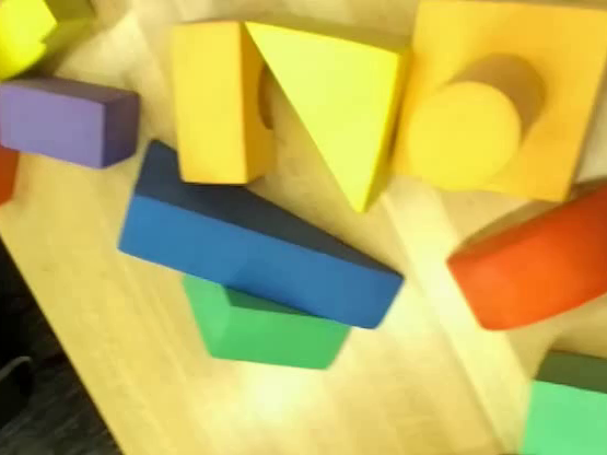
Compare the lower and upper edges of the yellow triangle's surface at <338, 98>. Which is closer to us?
the upper edge
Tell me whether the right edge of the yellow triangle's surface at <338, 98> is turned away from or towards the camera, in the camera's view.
towards the camera
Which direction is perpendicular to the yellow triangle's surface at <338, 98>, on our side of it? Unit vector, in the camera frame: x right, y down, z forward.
[-0.41, 0.30, -0.86]
